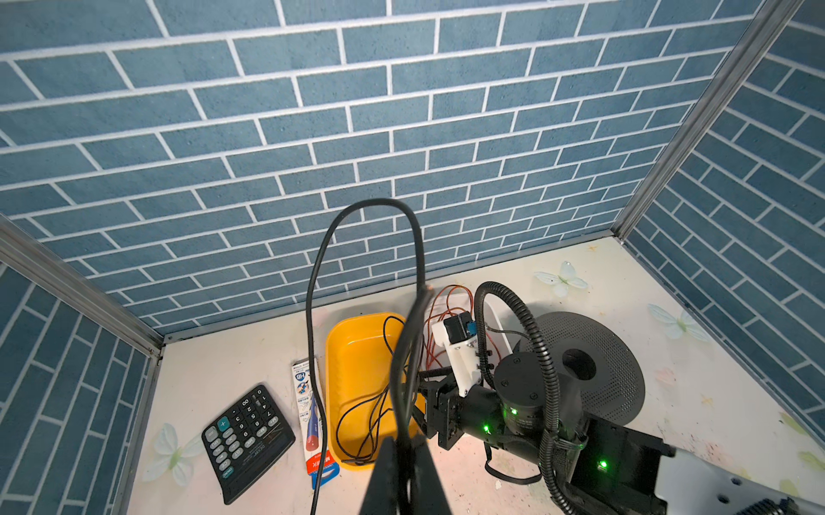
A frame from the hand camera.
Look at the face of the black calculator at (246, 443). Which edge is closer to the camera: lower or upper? The lower edge.
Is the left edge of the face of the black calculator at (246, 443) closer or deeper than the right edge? Deeper.
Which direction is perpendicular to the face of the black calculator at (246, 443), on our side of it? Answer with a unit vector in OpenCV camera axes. x=-0.08, y=-0.74, z=-0.66
